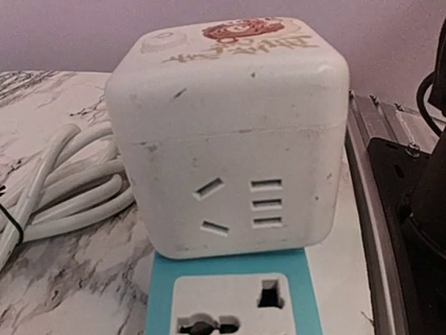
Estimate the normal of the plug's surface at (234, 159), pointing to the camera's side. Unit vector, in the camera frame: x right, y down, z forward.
(0.03, 0.45, -0.89)
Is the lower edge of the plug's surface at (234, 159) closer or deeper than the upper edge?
Deeper
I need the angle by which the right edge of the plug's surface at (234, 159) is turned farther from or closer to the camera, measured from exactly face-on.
Farther from the camera by 3 degrees
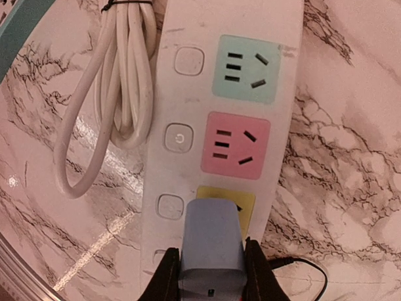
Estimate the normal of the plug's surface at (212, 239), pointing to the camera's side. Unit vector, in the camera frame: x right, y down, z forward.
(0.03, -0.90, -0.42)
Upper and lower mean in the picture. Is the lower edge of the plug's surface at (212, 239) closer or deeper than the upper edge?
Closer
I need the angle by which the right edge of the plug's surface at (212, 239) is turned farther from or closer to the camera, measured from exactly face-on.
Farther from the camera by 5 degrees
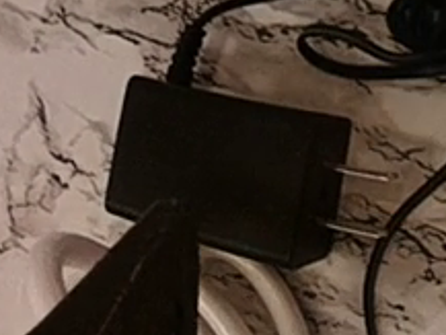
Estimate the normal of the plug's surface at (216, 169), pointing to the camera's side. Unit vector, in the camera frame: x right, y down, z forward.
(-0.48, -0.01, -0.88)
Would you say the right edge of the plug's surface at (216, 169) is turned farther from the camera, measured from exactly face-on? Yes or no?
No
